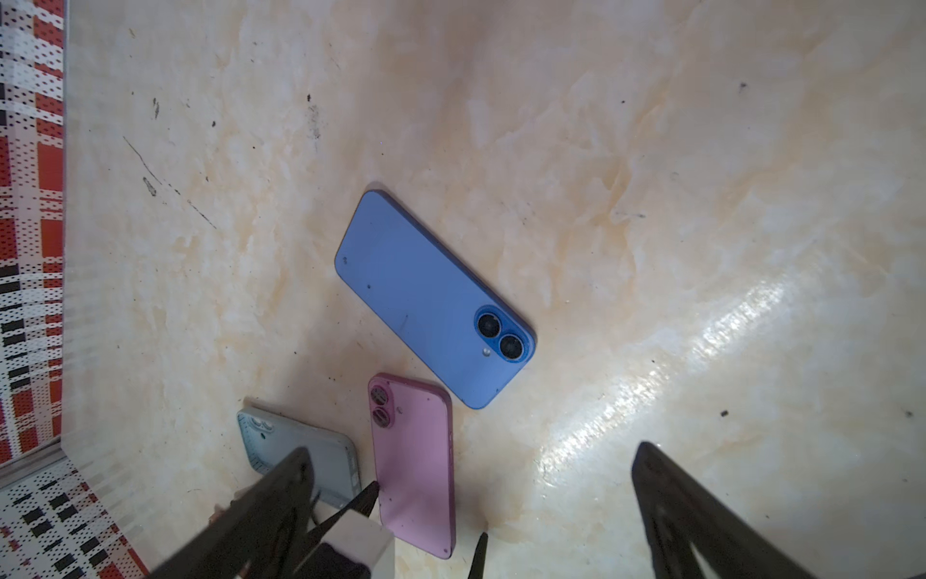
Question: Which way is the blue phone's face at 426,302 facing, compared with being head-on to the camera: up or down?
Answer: down

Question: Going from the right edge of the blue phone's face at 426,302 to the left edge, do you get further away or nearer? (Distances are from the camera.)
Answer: further away

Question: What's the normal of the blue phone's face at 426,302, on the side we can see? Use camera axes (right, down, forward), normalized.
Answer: (-0.43, 0.28, -0.86)

